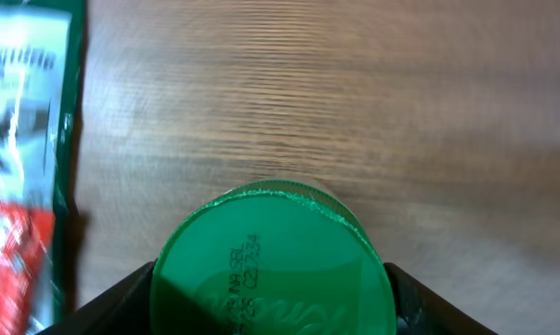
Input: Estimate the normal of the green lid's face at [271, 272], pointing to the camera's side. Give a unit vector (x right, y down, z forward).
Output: [-0.04, 0.00, -1.00]
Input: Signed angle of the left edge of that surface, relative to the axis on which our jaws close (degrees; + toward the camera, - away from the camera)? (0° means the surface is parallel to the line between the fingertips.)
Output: -4
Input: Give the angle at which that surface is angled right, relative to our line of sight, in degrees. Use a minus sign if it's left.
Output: -4
